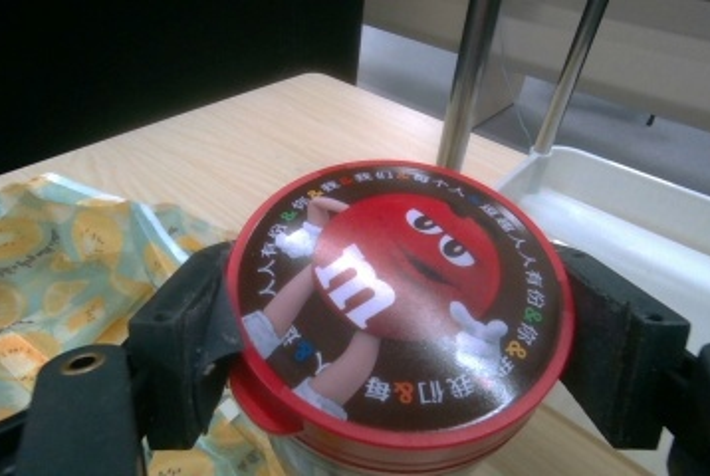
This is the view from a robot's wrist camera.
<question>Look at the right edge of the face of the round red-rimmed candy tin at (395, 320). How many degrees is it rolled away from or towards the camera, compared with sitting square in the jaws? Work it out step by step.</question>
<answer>Normal (right, down, forward): x=0.06, y=-0.62, z=-0.78
Line between the fingertips: x=1.00, y=0.01, z=0.03
Result: away from the camera by 2°</answer>
